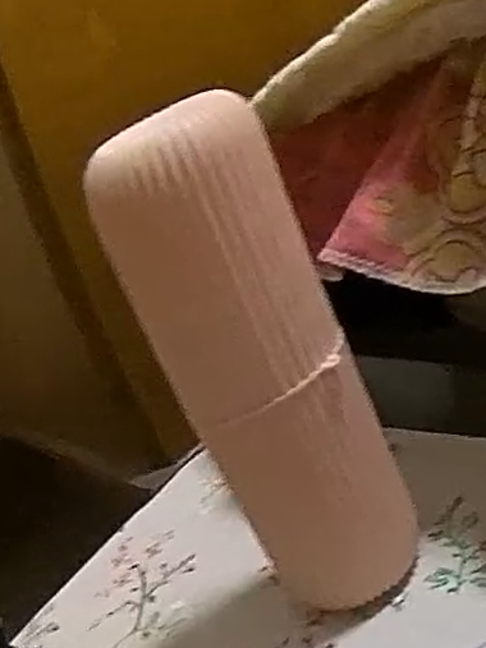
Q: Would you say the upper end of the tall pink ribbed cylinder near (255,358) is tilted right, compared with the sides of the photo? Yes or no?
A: no
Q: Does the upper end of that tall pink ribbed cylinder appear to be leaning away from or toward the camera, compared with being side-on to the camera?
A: toward
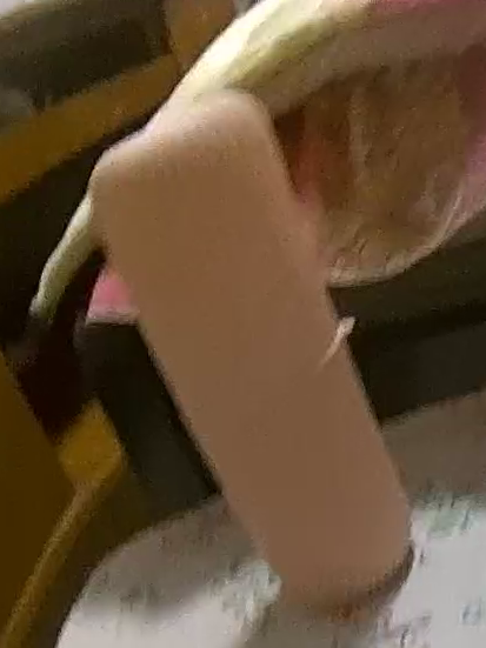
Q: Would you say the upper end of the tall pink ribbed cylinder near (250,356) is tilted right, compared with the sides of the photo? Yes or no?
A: no
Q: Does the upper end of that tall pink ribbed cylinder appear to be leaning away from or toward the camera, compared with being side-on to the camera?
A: toward
